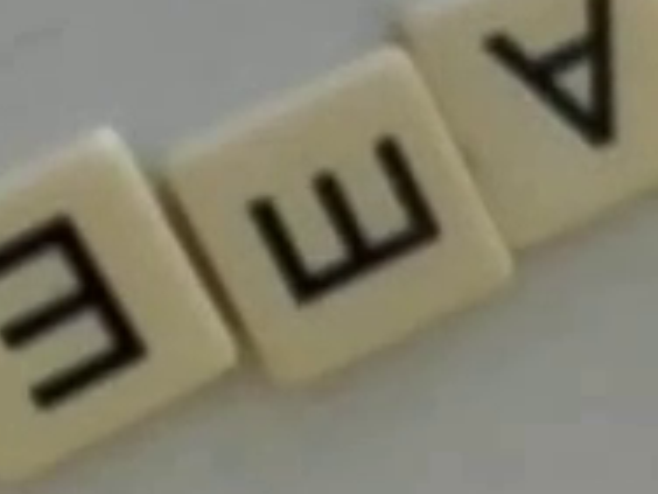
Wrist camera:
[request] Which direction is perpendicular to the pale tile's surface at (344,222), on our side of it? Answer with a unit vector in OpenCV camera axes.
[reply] x=0.13, y=0.20, z=-0.97
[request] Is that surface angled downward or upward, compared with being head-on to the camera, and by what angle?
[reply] down by 11 degrees
